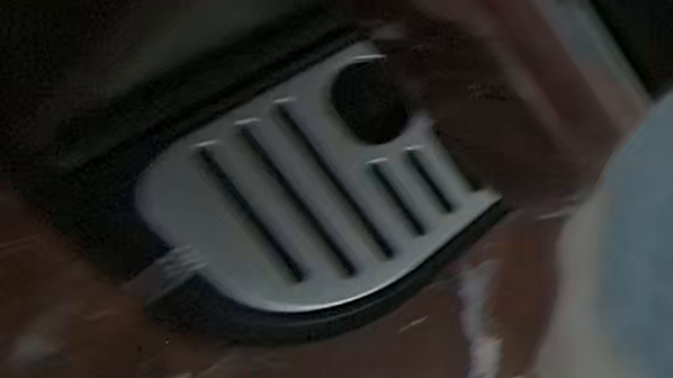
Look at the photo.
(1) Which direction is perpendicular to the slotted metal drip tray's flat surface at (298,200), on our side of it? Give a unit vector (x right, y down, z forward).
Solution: [0.25, -0.08, -0.97]
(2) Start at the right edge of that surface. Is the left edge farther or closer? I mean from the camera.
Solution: Closer.
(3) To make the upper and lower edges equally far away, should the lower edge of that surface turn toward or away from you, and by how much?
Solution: Turn it away from me by 4°.
